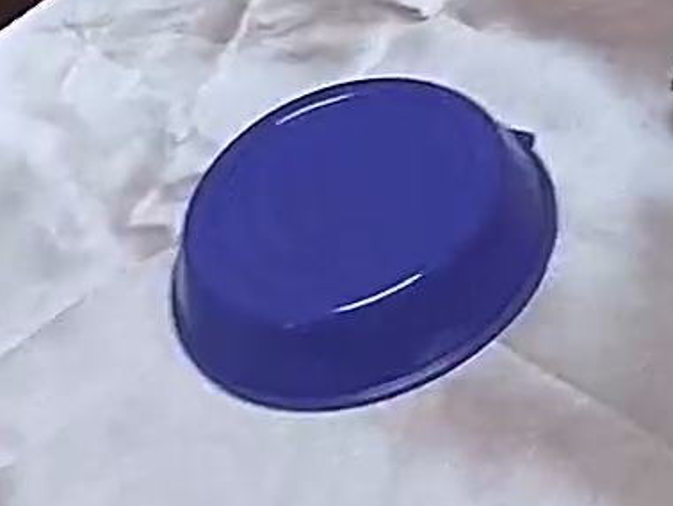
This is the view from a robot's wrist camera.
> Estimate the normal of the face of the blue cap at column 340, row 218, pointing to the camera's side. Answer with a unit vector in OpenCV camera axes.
x=-0.27, y=-0.65, z=-0.71
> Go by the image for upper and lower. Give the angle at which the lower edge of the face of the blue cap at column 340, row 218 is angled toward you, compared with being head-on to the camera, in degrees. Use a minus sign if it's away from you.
45
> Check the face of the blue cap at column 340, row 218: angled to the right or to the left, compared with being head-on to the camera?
Left.
